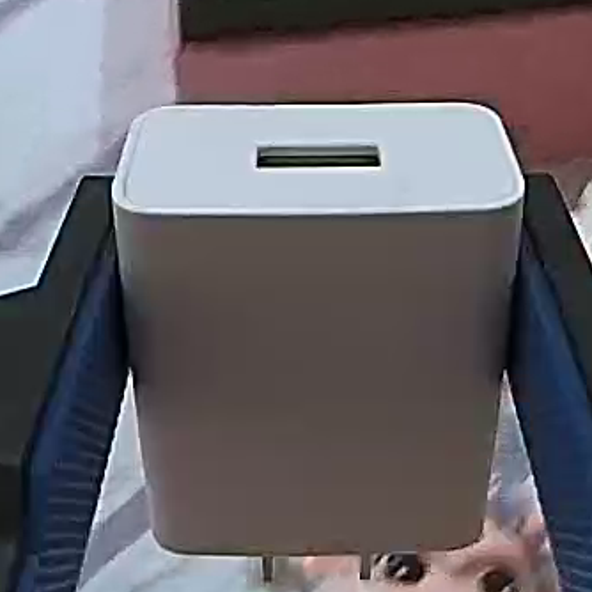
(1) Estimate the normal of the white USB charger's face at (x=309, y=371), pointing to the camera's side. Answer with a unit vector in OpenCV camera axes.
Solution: (0.00, 0.45, -0.89)
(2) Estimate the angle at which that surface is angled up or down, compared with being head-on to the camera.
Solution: 31° down
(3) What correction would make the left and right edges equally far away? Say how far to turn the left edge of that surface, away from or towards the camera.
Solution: Turn it 1° away from the camera
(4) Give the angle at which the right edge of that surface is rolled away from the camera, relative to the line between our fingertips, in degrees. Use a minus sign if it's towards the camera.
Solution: 0
